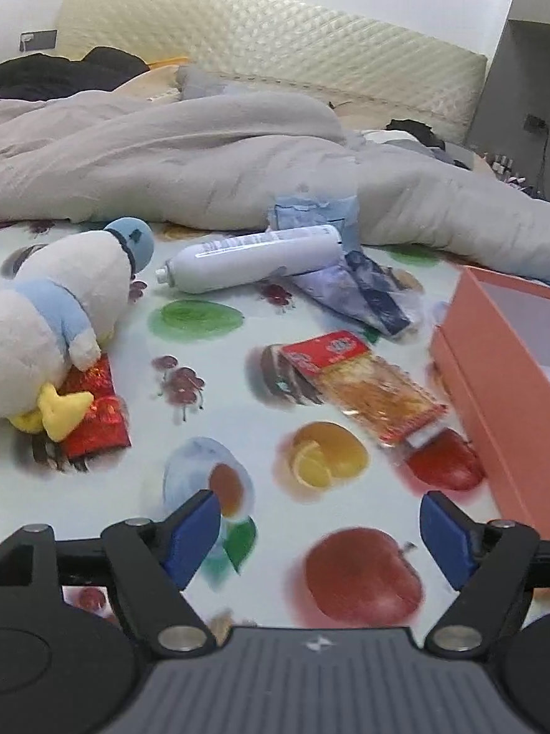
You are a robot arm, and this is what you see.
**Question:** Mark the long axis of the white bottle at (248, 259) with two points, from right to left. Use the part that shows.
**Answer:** (341, 243) and (156, 280)

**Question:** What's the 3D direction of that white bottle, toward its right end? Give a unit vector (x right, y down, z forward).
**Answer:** x=0.92, y=-0.26, z=0.30

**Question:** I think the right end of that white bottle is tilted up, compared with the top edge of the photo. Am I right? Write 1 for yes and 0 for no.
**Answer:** 1

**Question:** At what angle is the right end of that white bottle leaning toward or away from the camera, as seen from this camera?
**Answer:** Away by 18°.

